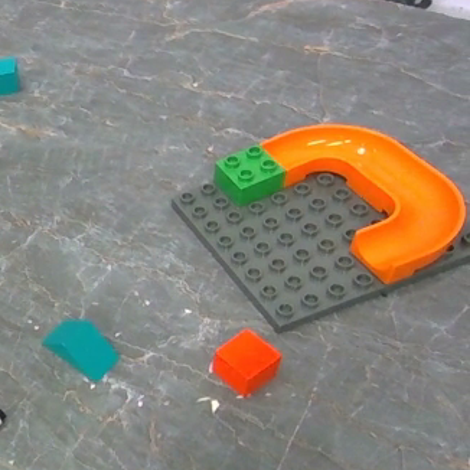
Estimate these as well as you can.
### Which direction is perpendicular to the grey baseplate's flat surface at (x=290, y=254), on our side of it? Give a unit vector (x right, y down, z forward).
[0.05, -0.61, -0.79]

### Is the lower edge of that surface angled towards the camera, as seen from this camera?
yes

